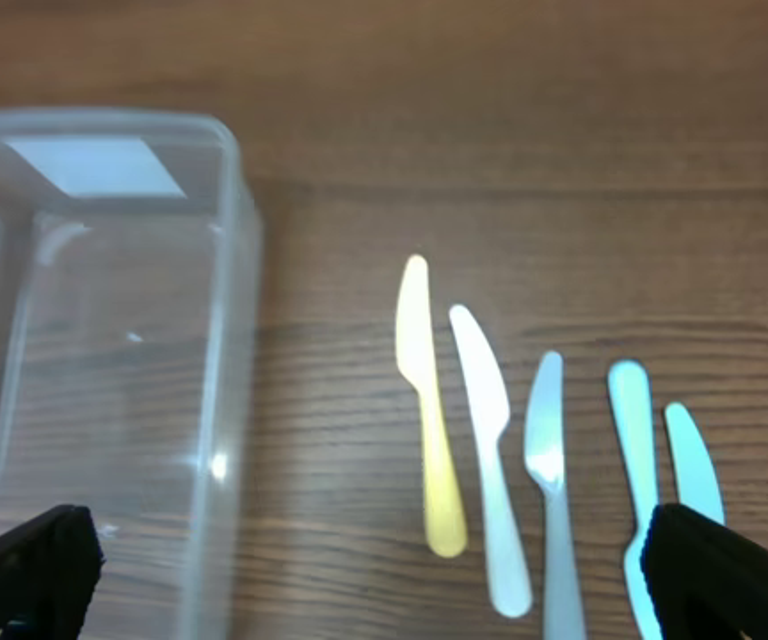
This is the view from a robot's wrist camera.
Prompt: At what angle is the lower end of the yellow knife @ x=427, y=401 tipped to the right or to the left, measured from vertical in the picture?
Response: right by 9 degrees

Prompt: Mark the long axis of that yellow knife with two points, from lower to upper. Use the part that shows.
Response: x=451, y=557 and x=404, y=256

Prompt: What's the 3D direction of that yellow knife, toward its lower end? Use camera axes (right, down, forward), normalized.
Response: [0.14, 0.96, -0.23]

